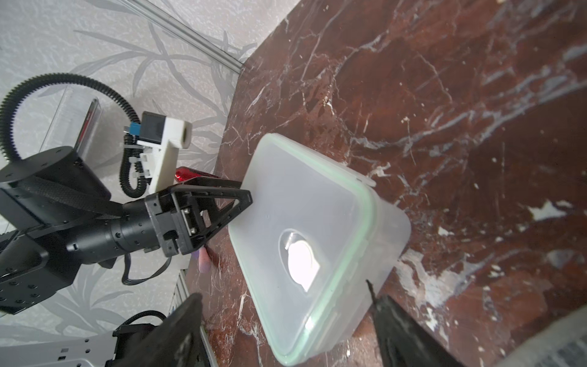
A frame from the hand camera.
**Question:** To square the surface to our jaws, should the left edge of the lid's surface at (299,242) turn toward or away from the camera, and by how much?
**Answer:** Turn it toward the camera by 52°

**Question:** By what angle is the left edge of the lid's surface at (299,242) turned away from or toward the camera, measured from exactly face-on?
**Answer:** Away from the camera by 49°

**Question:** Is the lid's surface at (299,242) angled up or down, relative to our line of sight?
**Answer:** Up

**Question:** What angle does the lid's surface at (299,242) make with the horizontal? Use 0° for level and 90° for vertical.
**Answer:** 0°

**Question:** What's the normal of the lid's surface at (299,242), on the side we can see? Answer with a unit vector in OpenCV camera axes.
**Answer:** x=-0.77, y=-0.26, z=-0.58

